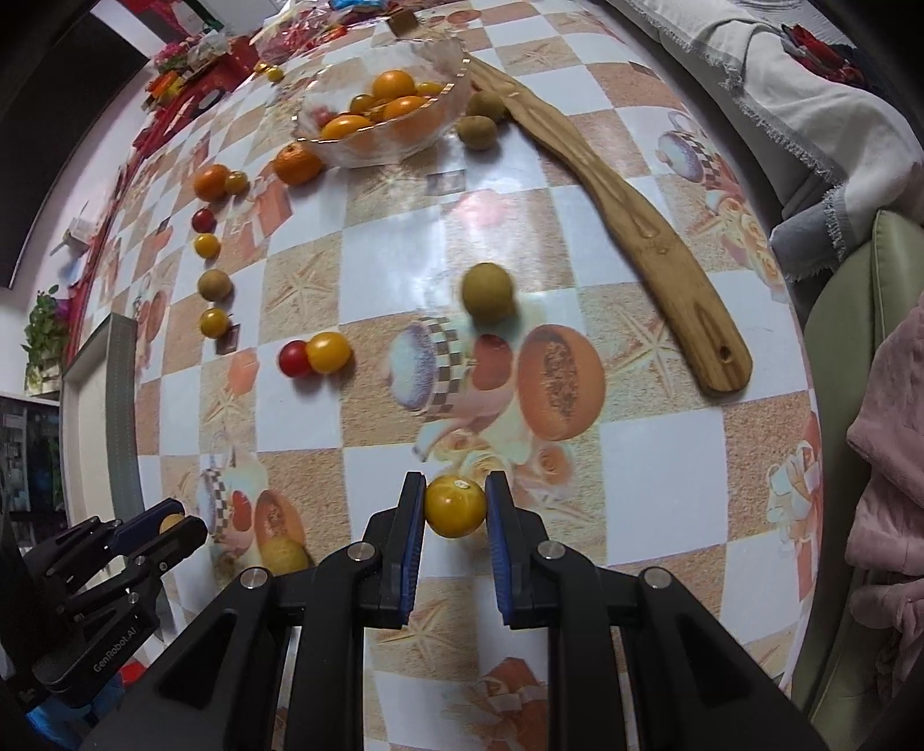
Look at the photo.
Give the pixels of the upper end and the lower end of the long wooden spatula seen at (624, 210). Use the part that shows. (468, 63) and (735, 394)
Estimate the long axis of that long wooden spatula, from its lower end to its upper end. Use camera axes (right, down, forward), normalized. x=-0.39, y=-0.88, z=0.27
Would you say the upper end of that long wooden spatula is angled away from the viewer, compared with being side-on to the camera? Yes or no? yes
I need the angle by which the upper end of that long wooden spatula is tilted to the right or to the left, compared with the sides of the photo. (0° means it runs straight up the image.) left by 39°
